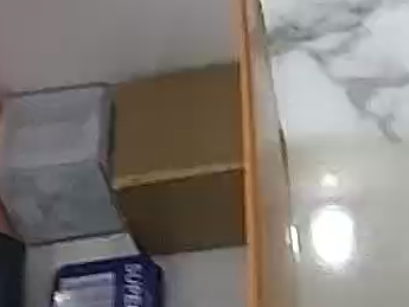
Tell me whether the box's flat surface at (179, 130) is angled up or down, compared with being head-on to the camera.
Up.
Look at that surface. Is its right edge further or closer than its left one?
Closer.
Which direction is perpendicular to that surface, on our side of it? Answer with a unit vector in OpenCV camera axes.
(-0.19, -0.66, -0.72)
